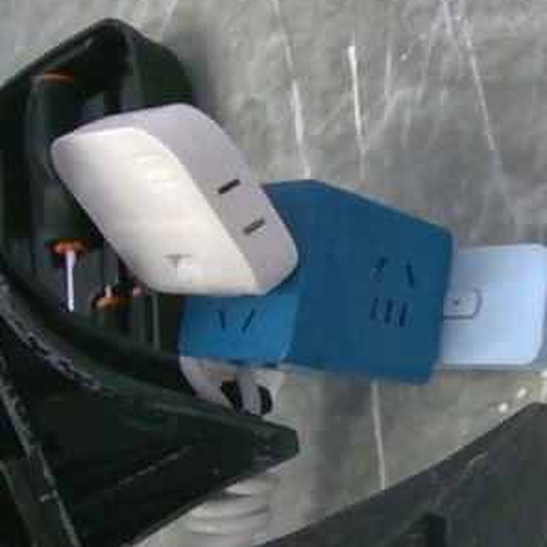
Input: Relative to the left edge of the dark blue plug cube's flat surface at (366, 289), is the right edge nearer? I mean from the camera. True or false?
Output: false
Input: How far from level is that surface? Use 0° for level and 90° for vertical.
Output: 83 degrees
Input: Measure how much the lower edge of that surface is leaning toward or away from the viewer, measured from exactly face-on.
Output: away from the viewer by 2 degrees
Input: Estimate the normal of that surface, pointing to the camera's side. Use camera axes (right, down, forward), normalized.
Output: x=0.47, y=0.01, z=-0.88
